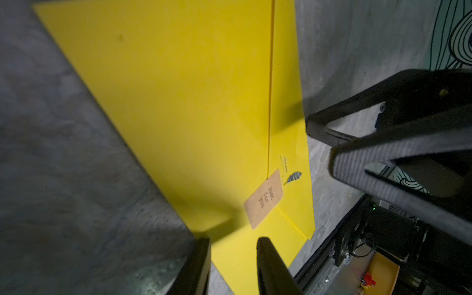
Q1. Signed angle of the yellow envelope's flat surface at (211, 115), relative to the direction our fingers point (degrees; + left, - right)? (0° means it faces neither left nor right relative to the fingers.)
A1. -36

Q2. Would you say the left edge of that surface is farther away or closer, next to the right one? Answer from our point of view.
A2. closer

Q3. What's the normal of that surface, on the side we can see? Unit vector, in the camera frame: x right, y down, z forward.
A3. (0.60, 0.24, -0.76)

